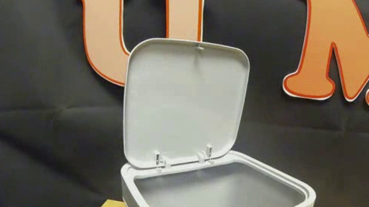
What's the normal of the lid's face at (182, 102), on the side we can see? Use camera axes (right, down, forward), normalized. [0.49, 0.22, -0.84]
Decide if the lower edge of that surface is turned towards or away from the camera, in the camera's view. Away.
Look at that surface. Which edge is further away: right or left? Right.
